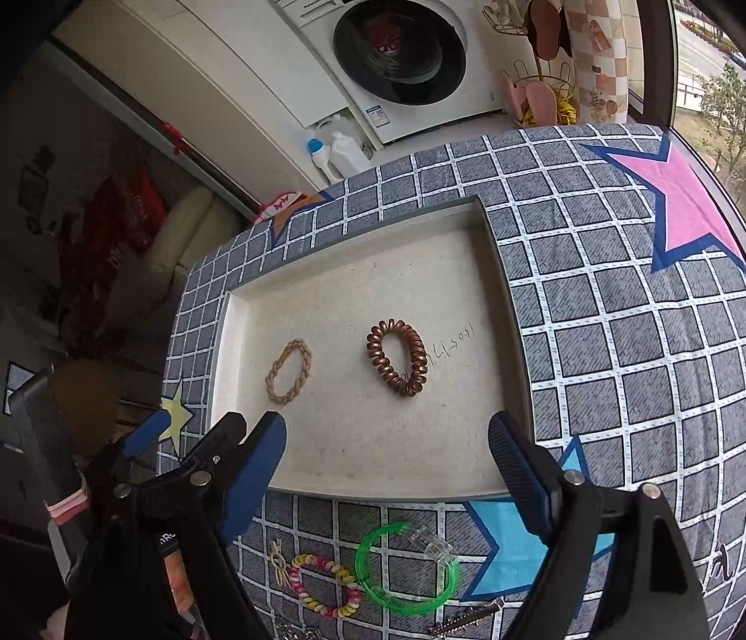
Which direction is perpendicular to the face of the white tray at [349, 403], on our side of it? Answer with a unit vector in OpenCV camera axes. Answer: (-0.47, -0.37, -0.80)
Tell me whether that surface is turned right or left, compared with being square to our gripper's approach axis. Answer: left
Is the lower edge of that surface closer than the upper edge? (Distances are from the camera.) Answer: yes
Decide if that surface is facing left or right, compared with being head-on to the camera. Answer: left
